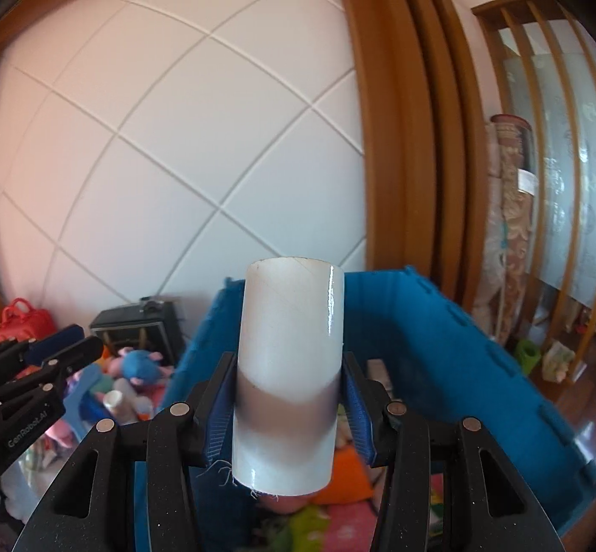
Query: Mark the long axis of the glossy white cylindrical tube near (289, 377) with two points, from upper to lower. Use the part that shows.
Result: (298, 257) and (278, 495)
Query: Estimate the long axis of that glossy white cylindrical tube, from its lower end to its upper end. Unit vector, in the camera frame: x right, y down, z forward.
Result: x=0.07, y=-0.95, z=0.30
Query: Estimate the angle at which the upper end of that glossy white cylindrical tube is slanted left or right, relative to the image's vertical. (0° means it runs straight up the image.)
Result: Right by 5 deg.
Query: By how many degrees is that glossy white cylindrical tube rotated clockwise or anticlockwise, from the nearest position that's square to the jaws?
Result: Clockwise by 5 deg.
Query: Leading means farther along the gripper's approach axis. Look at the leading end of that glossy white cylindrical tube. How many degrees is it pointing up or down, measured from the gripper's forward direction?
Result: Up by 61 deg.
